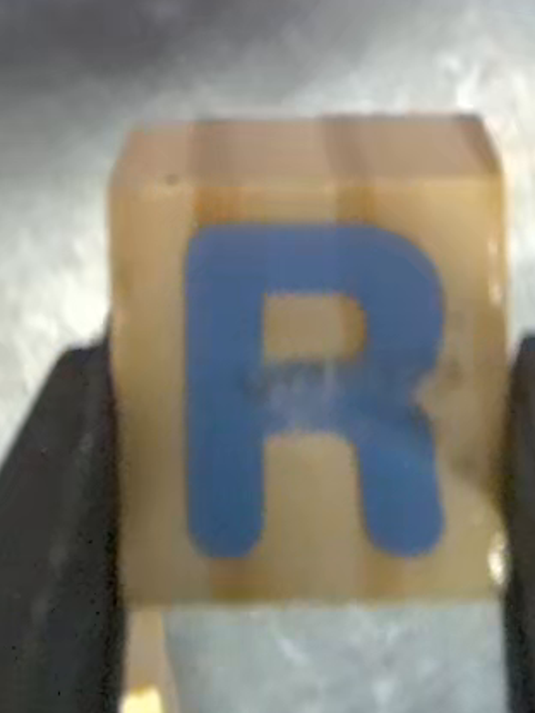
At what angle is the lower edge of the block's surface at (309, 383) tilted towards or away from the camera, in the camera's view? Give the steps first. Normal (right, down, forward): x=-0.03, y=0.48, z=-0.88
Result: 30 degrees away from the camera
